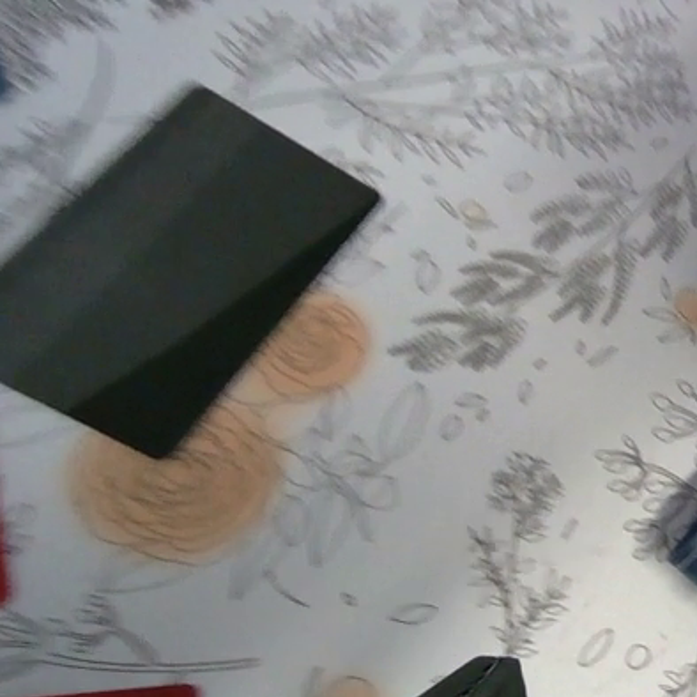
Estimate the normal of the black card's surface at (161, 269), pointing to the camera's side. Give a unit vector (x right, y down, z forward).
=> x=-0.10, y=-0.32, z=-0.94
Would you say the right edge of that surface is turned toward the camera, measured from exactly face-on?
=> Yes.
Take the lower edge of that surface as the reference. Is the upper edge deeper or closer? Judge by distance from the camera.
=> Deeper.
